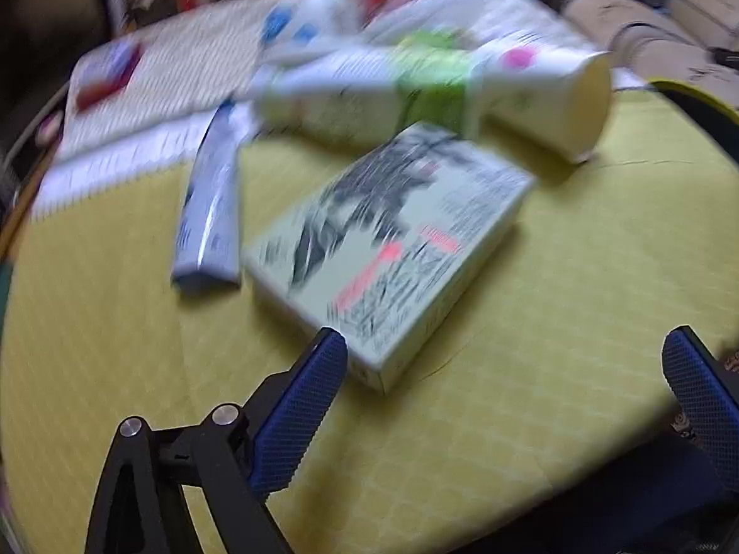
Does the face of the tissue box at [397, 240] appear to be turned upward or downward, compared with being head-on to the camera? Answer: Up.
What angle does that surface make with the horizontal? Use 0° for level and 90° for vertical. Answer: 3°.
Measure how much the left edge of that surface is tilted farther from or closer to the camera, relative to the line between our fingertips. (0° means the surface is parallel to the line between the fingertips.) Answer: Closer by 9°.
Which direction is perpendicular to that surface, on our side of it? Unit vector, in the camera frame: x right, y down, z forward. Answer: x=-0.09, y=-0.52, z=-0.85
